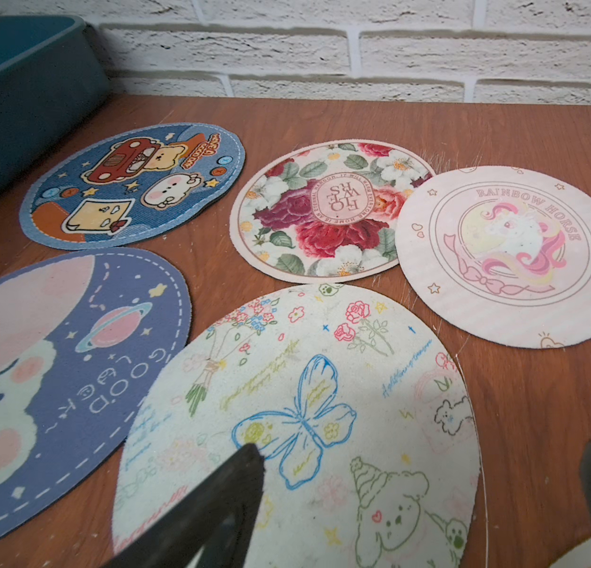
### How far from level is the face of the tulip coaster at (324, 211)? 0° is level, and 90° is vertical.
0°

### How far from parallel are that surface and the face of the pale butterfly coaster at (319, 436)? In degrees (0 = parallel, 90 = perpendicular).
1°

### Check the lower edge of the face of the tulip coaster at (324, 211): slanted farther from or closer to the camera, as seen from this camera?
Closer to the camera

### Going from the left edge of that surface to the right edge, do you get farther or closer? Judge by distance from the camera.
Closer

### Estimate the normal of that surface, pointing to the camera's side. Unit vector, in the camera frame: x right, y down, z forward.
[-0.30, -0.62, -0.73]

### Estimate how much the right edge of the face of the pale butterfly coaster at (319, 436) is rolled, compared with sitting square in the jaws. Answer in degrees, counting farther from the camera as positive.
-1

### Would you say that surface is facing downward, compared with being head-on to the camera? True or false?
False

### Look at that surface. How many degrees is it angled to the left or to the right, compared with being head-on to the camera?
To the left by 17°

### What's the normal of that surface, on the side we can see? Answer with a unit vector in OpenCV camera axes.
[-0.31, -0.61, -0.73]

